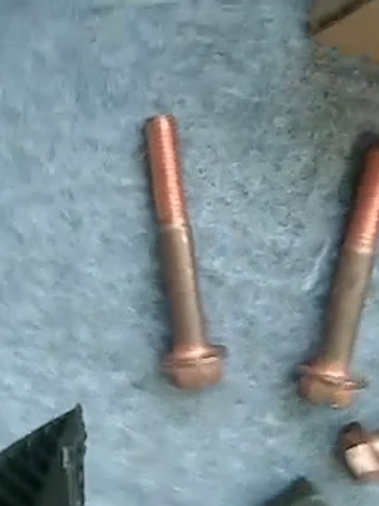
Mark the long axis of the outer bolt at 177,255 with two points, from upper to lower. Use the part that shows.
156,115 and 197,389
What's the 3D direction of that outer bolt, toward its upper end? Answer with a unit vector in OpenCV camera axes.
[-0.15, -0.98, -0.09]
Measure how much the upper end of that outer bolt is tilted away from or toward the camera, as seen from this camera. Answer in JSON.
{"direction": "toward", "degrees": 6}
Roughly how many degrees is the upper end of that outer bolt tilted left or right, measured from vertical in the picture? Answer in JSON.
{"direction": "left", "degrees": 9}
